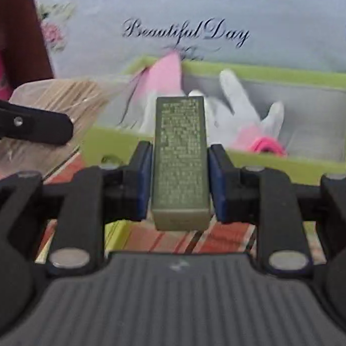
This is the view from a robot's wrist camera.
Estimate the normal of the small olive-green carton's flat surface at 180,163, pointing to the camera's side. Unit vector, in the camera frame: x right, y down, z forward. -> x=-0.12, y=-0.44, z=-0.89
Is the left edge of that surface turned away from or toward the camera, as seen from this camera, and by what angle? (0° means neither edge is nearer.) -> 7 degrees away
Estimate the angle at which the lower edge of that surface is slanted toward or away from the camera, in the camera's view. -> 28 degrees toward
